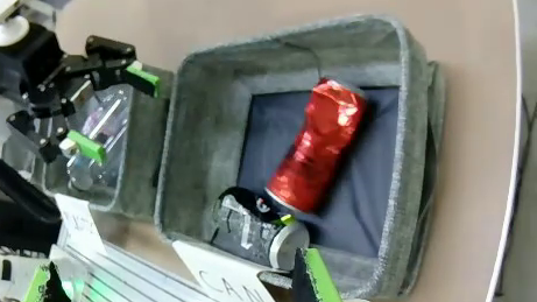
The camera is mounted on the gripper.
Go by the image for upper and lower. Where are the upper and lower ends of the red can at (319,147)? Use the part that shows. (347,84) and (290,208)
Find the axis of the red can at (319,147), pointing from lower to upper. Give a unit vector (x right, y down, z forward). x=0.41, y=-0.90, z=-0.15
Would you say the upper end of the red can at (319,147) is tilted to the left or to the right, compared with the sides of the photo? to the right
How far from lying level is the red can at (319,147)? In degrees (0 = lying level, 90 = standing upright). 5°
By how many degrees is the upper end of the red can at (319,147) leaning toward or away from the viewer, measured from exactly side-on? toward the viewer by 6°
